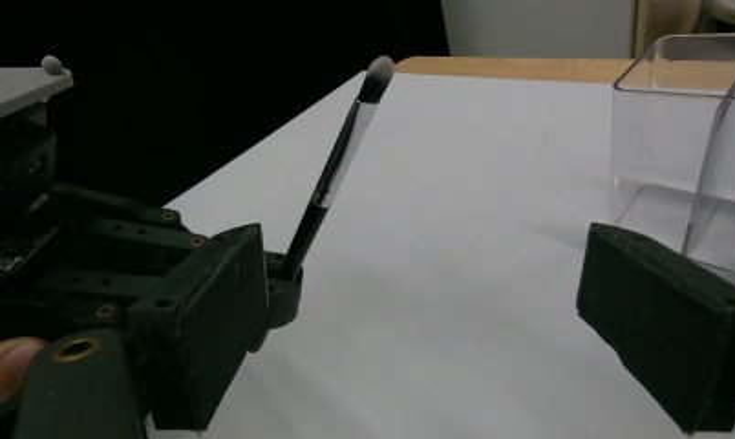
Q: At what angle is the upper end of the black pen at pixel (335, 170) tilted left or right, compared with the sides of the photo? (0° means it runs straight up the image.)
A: 25 degrees right
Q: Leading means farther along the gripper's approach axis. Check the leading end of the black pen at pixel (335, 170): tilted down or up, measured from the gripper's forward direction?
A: down
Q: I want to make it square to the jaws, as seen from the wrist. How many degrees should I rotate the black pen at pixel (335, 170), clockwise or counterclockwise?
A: turn it 27 degrees counterclockwise
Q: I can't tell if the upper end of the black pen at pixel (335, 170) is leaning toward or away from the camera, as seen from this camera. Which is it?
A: toward the camera
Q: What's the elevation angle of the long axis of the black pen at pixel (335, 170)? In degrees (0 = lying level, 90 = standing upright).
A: 47 degrees
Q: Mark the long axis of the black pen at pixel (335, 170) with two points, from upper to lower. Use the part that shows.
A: (387, 57) and (284, 279)
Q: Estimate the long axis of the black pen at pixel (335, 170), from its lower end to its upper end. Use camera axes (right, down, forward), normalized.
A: (0.40, -0.71, -0.58)
